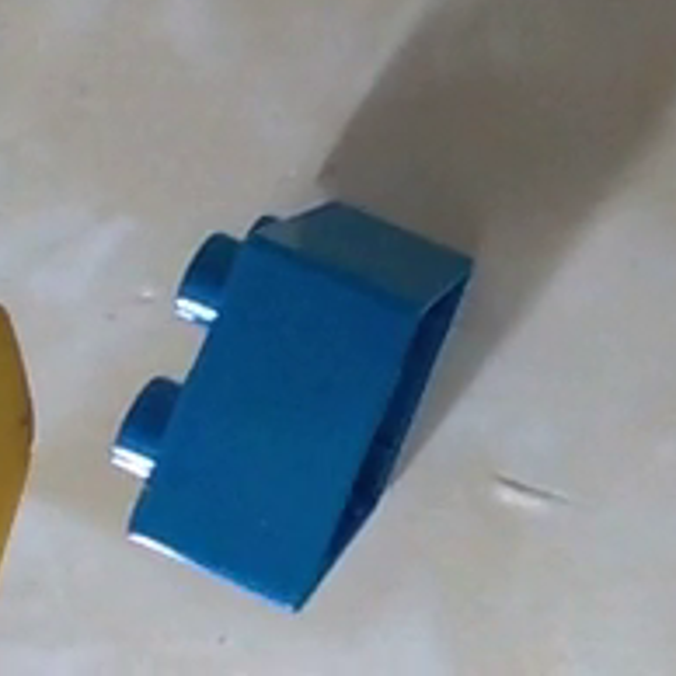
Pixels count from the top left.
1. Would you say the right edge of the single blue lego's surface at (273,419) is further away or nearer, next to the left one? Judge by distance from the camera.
Nearer.
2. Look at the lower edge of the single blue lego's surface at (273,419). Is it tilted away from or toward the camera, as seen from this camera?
Away from the camera.
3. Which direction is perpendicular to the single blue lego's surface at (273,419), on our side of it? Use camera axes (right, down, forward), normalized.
[-0.24, 0.19, -0.95]
